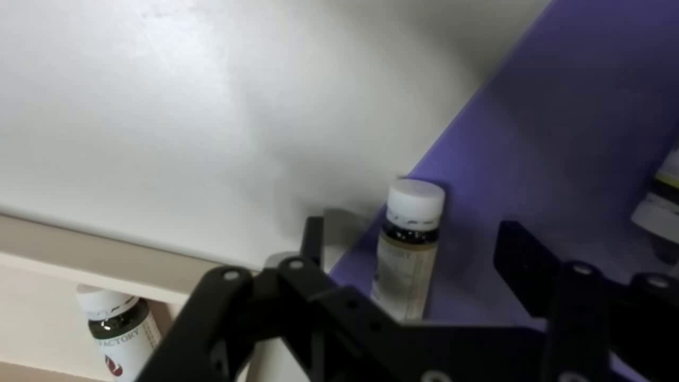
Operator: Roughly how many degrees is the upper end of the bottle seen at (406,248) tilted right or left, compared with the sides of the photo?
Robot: 10° right
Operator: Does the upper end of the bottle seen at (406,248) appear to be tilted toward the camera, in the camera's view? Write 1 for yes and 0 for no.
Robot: 1
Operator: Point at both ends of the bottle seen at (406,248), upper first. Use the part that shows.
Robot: (418,180) and (394,319)
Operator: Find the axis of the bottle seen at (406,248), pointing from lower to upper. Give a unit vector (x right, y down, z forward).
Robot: x=0.10, y=-0.95, z=-0.28
